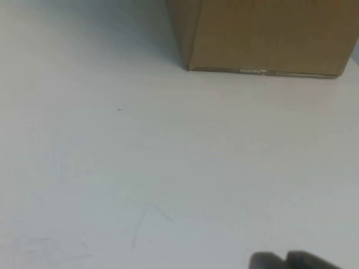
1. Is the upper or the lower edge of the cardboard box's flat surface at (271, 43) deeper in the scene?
the lower edge
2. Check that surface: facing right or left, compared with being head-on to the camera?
right
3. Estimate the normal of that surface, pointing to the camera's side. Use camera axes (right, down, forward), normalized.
(0.08, 0.58, -0.81)
